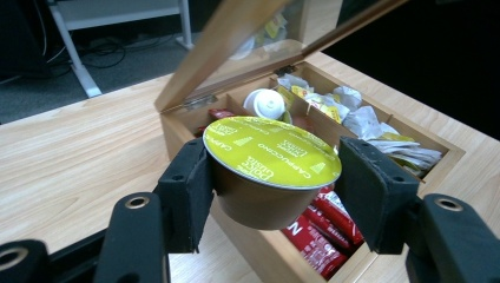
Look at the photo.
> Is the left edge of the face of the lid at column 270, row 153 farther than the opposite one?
no
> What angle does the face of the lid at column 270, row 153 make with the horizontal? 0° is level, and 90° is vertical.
16°
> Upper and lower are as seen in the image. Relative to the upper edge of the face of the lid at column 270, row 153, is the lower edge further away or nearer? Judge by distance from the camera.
nearer
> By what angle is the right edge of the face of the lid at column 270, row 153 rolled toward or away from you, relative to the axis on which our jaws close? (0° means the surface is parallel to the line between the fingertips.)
away by 11°
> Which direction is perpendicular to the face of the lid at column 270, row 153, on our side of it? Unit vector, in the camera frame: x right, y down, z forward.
(0.19, -0.85, -0.50)
